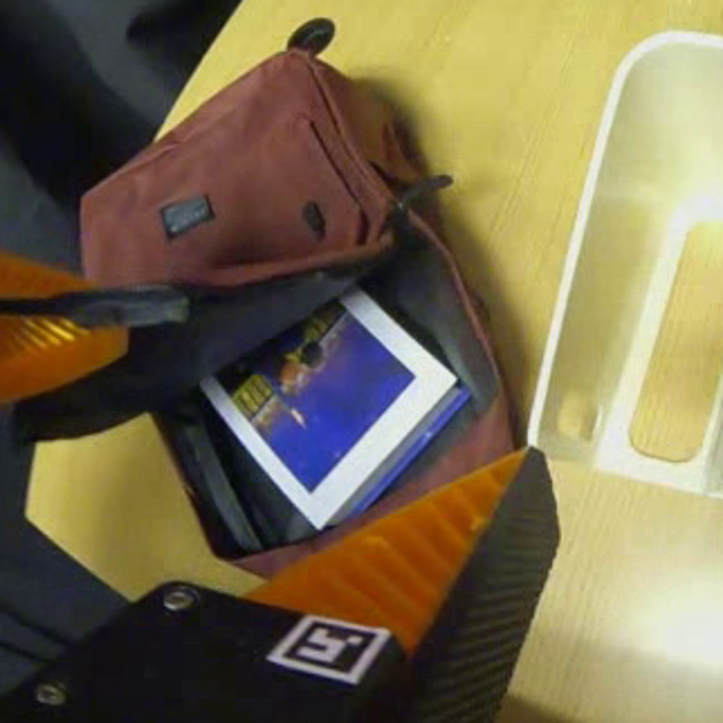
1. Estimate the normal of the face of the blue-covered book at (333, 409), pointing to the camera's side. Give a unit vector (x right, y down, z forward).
[-0.52, -0.16, -0.84]
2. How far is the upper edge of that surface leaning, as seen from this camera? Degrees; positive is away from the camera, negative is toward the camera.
6
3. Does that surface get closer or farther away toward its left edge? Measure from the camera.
farther away
